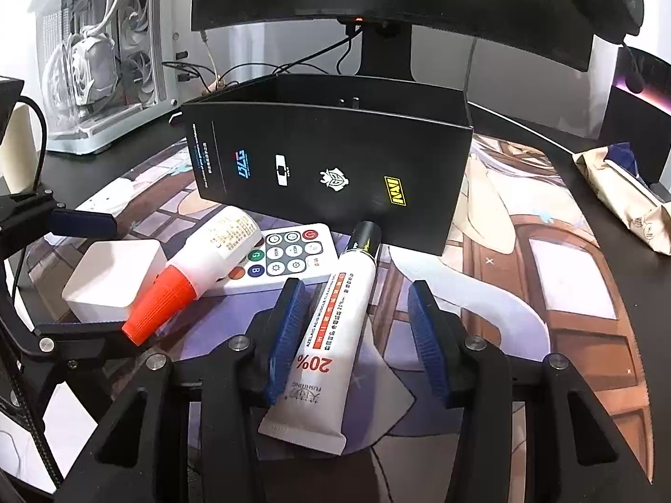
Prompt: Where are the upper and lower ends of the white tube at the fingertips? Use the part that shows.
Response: (369, 222) and (299, 446)

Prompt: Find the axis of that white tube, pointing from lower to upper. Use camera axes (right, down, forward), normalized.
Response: [0.28, -0.72, 0.63]

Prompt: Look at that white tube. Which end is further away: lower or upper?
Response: The upper end

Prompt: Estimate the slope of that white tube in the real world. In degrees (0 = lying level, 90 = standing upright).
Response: 6 degrees

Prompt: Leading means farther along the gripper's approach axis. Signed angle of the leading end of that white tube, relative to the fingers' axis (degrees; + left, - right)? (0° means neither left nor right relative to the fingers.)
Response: -15

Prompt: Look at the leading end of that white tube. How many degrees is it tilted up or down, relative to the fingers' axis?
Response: 27 degrees up

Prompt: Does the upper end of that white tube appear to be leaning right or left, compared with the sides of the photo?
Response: Right

